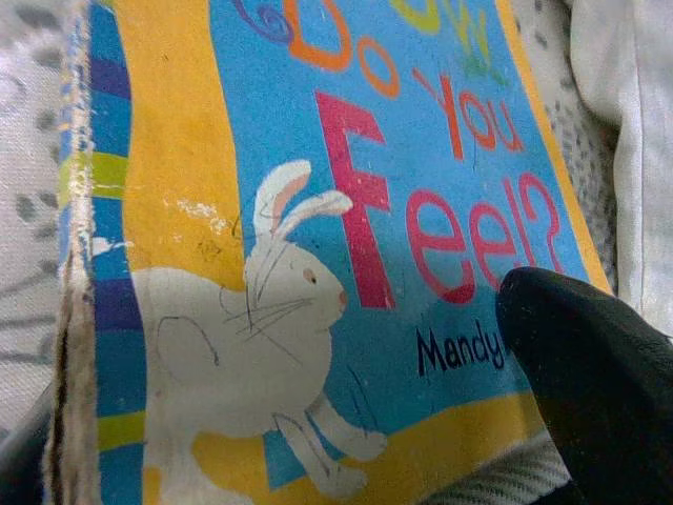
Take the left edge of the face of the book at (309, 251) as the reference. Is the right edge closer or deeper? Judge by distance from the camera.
deeper
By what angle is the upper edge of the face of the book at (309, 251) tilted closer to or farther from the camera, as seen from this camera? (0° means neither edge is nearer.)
farther by 20°
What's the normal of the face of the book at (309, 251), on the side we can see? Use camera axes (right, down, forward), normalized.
[0.57, -0.29, -0.77]
